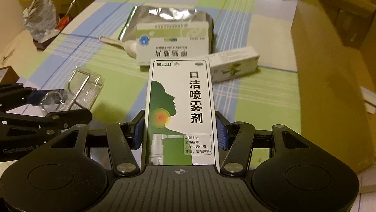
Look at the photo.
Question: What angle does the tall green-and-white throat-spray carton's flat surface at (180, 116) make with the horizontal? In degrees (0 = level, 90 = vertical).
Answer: 7 degrees.

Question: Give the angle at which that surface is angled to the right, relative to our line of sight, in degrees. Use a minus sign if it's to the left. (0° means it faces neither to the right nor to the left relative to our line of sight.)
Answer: 0

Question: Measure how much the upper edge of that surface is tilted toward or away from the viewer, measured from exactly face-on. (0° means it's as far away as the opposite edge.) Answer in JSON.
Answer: {"direction": "away", "degrees": 24}

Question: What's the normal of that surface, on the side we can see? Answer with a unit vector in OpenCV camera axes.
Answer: x=0.04, y=-0.45, z=-0.89

